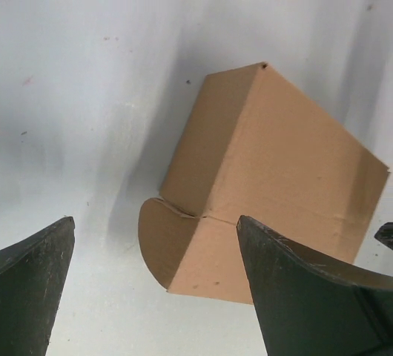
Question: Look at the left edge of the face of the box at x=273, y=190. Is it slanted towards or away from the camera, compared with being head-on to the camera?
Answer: towards

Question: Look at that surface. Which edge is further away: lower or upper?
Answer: lower

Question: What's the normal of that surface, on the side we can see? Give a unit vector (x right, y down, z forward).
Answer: x=0.57, y=0.17, z=-0.80

